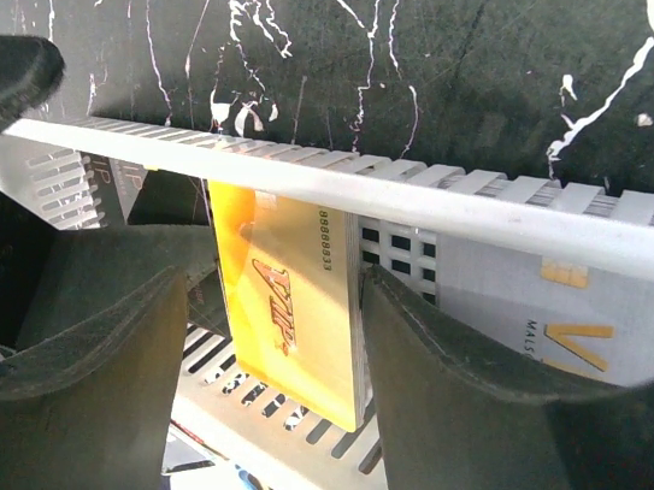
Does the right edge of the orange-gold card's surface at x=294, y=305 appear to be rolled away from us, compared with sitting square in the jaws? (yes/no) No
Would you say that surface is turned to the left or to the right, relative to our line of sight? Left
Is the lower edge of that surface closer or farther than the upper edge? Farther
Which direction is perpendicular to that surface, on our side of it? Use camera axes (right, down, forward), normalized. [-0.59, 0.41, -0.70]
